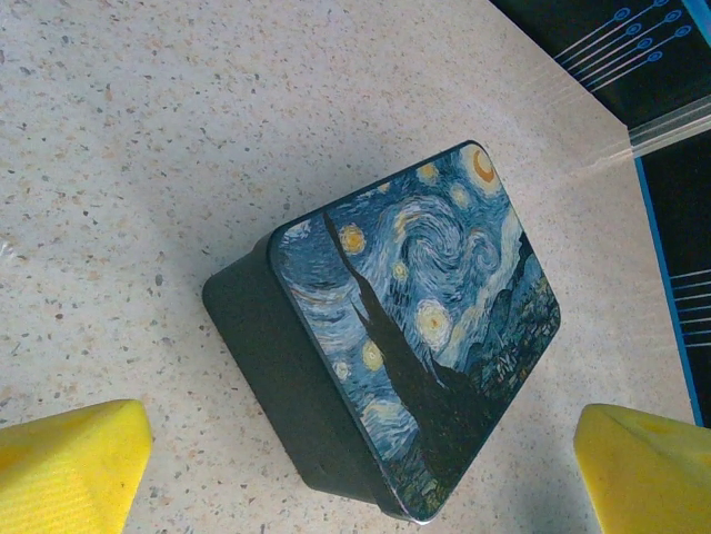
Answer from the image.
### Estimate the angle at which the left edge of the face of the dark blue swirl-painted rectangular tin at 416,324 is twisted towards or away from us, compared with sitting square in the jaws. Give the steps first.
Normal (right, down, forward): [0.62, -0.24, -0.75]
Line between the fingertips: [1.00, 0.00, -0.02]
Result: towards by 39 degrees

